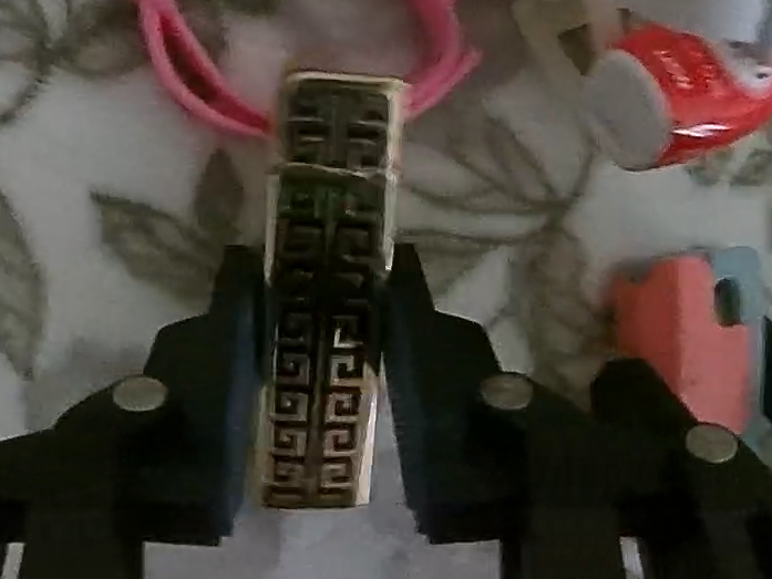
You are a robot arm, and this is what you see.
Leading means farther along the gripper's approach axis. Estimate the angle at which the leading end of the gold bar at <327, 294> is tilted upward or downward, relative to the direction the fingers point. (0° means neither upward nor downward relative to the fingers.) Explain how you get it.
Ends: upper <346, 74>; lower <305, 511>
Axis, lower to upper (right, down, forward): x=0.10, y=-0.96, z=-0.27
Fingers: x=-0.11, y=-0.53, z=0.84
Result: Up by 74°.
